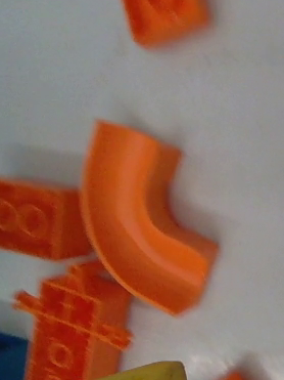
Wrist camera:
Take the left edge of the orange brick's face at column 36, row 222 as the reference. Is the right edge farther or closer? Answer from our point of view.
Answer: Closer
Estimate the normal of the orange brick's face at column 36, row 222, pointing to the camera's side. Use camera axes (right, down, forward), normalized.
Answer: x=-0.61, y=-0.02, z=-0.80
